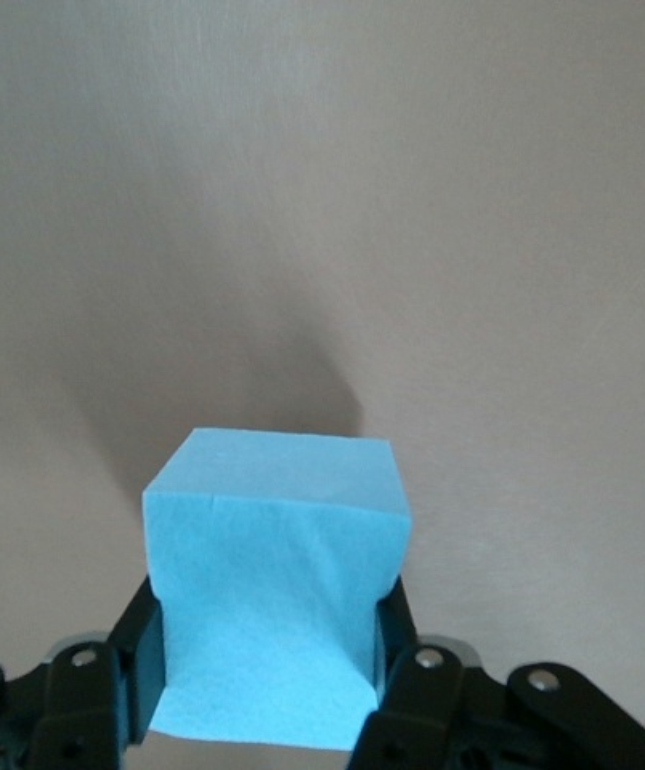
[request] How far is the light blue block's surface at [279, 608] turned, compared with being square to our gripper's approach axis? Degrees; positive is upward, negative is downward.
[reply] -11
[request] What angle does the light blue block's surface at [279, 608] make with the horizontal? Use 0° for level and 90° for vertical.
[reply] 8°
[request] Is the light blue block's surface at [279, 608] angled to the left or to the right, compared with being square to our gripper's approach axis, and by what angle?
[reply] 0°
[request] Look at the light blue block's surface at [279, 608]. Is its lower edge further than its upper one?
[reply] yes
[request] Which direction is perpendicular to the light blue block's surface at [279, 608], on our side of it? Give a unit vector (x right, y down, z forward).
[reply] [0.01, 0.26, -0.97]
